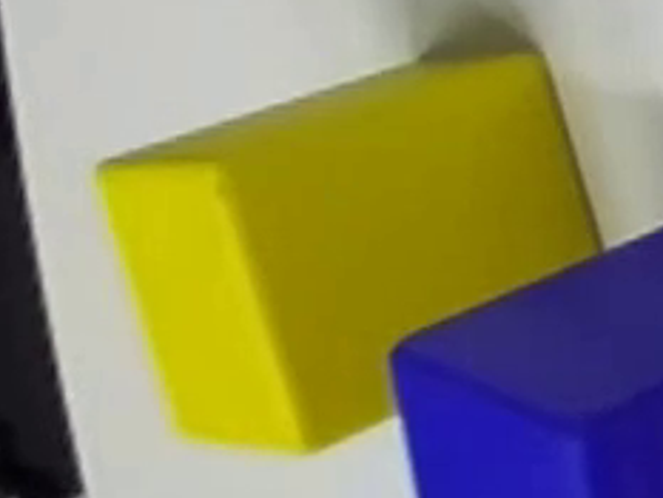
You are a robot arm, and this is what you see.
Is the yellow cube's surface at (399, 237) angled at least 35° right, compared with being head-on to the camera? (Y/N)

N

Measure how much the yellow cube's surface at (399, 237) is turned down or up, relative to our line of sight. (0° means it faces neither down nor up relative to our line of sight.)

Up by 1°.

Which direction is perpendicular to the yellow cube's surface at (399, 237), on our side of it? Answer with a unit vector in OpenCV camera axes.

[0.35, -0.01, -0.94]

